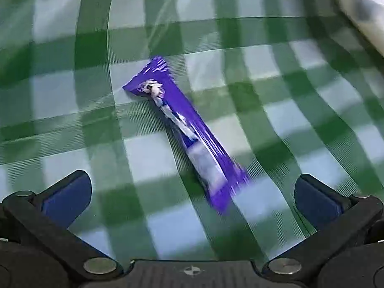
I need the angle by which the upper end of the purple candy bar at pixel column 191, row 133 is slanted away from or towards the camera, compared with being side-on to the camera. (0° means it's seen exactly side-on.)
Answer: 7 degrees away
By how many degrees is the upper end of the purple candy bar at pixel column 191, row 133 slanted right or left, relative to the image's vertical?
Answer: 35 degrees left
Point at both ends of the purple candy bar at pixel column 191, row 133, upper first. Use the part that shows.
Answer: column 144, row 63 and column 239, row 201
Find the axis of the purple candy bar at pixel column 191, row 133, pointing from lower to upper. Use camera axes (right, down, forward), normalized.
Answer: x=-0.57, y=-0.82, z=0.08
